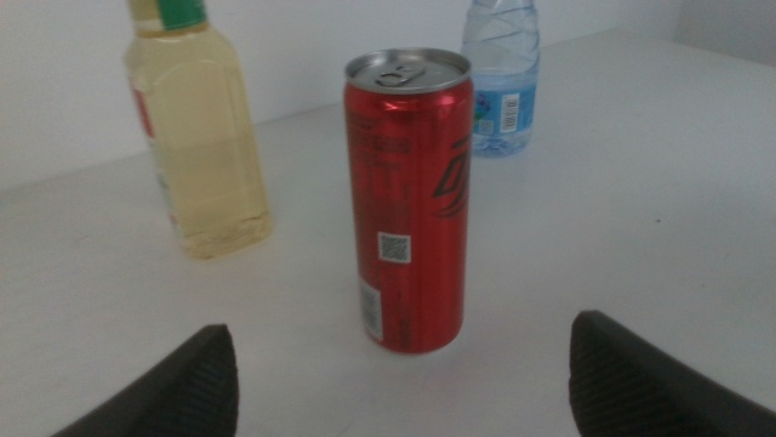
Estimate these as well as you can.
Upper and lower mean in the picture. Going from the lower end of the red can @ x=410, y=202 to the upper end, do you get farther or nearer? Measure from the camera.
nearer
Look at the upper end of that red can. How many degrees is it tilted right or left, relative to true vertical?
right by 2 deg
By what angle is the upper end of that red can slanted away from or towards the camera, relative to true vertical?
towards the camera by 5 deg
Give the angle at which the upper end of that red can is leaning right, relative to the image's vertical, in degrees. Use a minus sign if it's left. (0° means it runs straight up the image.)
-1
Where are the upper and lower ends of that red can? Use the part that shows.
x=408, y=48 and x=412, y=352
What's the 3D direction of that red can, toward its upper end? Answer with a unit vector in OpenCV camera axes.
[-0.03, -0.80, -0.59]
